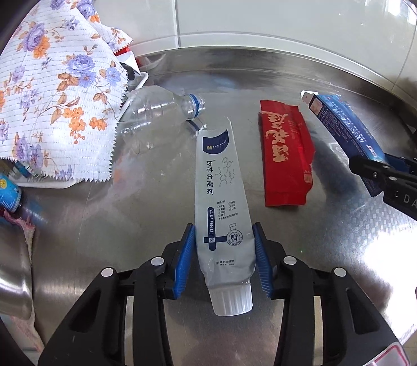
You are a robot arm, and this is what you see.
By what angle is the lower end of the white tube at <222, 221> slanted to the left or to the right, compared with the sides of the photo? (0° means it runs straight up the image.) right by 6 degrees
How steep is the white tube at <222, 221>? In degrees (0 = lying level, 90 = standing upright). 4 degrees
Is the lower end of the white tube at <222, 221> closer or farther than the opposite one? closer
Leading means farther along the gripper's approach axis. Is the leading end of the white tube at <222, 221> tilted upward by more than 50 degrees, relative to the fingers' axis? no
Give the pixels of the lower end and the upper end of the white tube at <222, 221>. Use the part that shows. <232, 315> and <212, 125>
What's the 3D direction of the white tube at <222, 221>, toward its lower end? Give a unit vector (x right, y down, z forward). (0.05, 0.82, -0.58)
